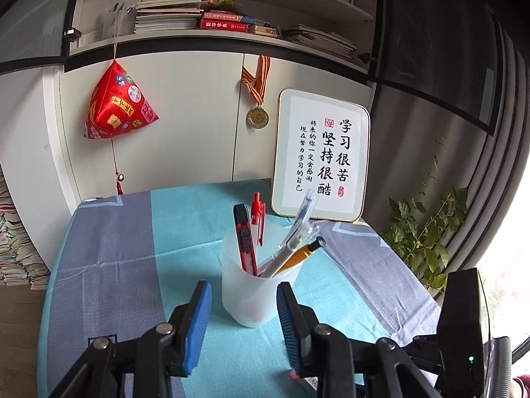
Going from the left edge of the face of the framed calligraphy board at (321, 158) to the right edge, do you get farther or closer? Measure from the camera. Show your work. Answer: Normal (right, down, forward): (0.15, 0.11, -0.98)
Result: farther
